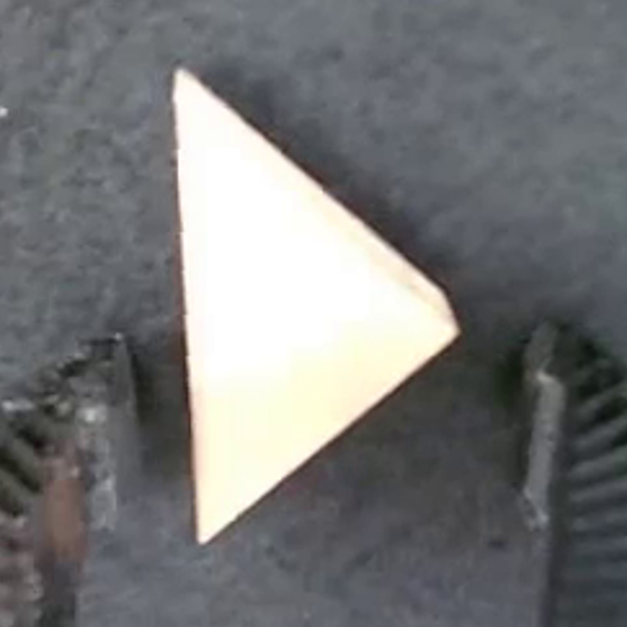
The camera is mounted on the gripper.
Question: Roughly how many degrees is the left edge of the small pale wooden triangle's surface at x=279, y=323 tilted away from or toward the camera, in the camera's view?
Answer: 2 degrees toward the camera

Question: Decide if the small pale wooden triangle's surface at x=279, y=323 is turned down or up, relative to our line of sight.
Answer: Down

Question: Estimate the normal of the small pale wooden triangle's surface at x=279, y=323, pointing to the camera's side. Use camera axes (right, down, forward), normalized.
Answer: (0.06, 0.50, -0.86)

